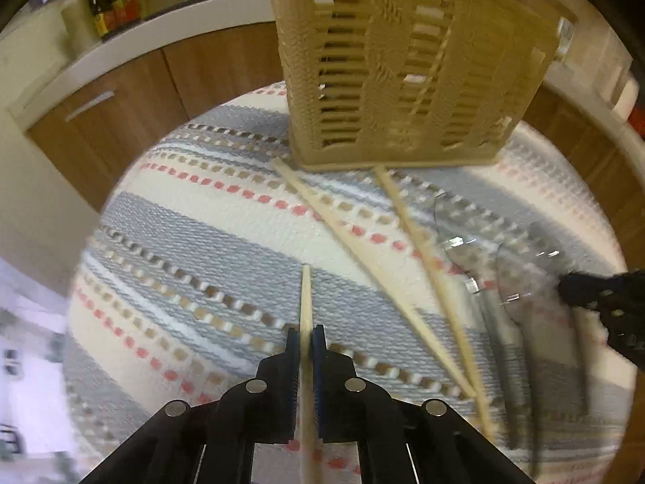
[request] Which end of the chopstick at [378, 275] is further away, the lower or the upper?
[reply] upper
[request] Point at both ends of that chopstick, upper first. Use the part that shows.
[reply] [272, 160] and [473, 398]
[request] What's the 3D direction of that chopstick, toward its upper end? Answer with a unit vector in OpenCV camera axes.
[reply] [-0.60, -0.71, 0.38]
